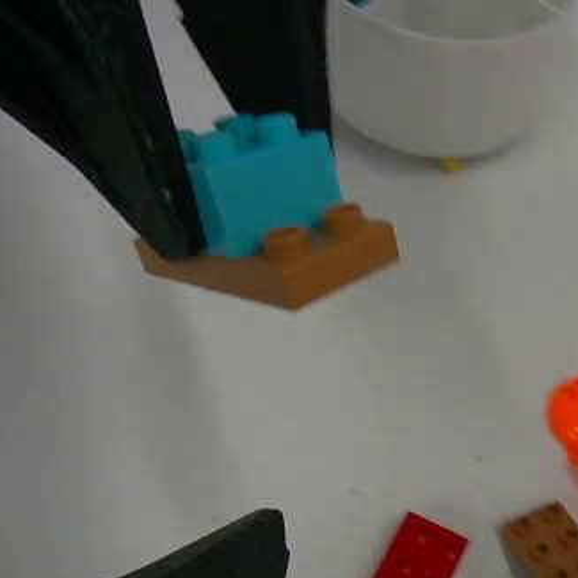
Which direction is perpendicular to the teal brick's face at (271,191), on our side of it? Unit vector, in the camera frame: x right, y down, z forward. (0.57, 0.08, -0.82)
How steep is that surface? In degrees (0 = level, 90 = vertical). 54 deg
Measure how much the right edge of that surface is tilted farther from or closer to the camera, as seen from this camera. farther by 34 deg
